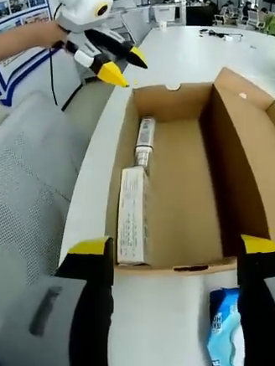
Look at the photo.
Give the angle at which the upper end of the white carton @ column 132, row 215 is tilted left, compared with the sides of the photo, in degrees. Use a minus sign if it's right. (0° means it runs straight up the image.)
-2
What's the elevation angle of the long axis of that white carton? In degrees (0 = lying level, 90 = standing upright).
1 deg
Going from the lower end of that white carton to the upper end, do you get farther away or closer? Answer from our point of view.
farther away
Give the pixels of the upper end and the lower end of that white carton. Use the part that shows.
column 135, row 166 and column 131, row 264
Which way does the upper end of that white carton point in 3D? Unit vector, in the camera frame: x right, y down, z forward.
[0.05, -0.85, 0.53]
